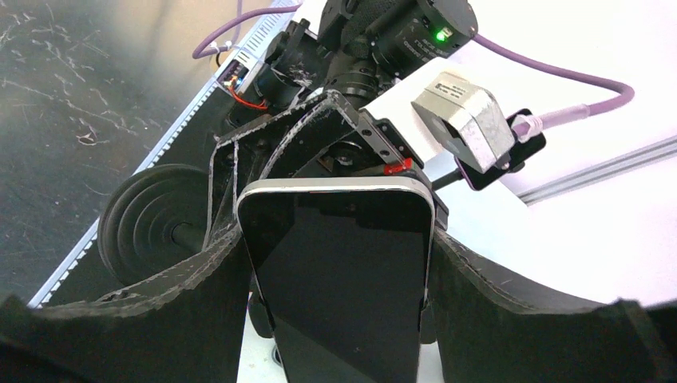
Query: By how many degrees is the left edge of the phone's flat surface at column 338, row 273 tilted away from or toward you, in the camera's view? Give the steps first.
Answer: Normal (right, down, forward): x=-0.09, y=0.50, z=-0.86
Result: away by 7 degrees
